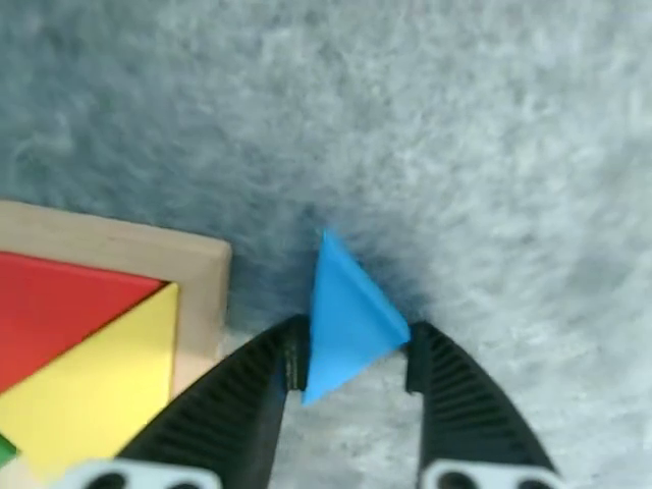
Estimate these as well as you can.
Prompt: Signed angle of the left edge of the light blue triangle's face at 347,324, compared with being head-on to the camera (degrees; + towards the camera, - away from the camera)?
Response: 4

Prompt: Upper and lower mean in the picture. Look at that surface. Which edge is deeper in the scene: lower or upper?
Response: Lower

